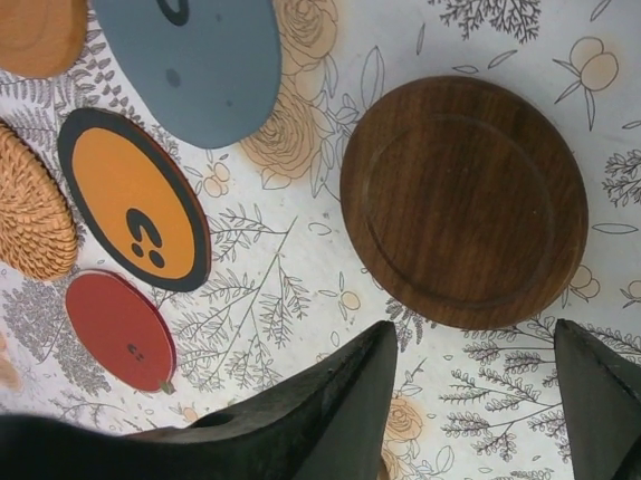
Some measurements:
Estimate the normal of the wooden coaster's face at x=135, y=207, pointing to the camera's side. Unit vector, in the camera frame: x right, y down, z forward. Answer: (-0.58, 0.39, -0.71)
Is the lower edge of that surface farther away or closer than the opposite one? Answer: Farther away
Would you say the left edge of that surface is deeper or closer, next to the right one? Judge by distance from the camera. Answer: Deeper
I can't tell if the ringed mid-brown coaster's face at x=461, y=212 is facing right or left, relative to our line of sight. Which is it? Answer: Left
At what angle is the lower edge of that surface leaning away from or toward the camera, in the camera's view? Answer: 22° away from the camera
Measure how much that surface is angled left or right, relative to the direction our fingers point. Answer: 21° left
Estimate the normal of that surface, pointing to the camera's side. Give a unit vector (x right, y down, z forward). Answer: (-0.58, 0.40, -0.71)
